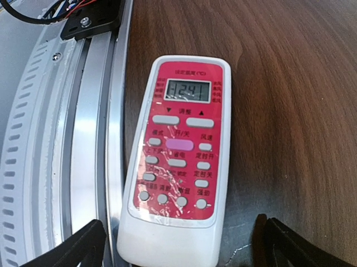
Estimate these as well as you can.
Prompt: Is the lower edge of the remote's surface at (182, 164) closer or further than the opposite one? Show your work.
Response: Normal (right, down, forward): x=-0.08, y=-0.33, z=-0.94
Result: Closer.

